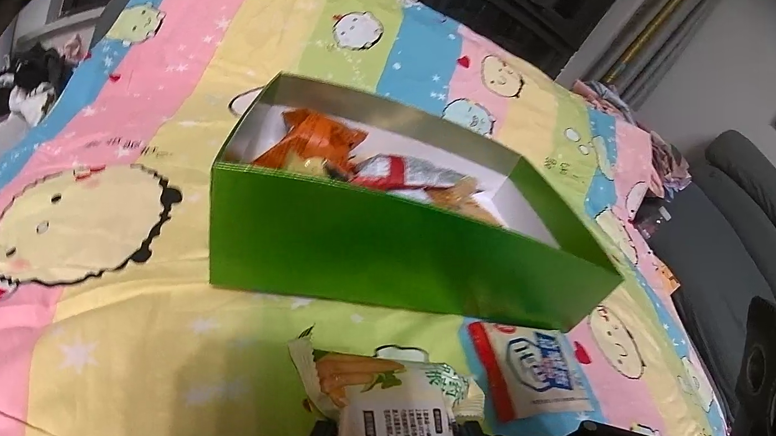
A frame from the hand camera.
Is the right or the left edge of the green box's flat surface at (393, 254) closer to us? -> The left edge
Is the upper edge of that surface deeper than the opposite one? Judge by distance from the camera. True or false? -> False
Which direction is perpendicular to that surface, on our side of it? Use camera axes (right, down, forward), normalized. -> [0.13, 0.61, -0.79]
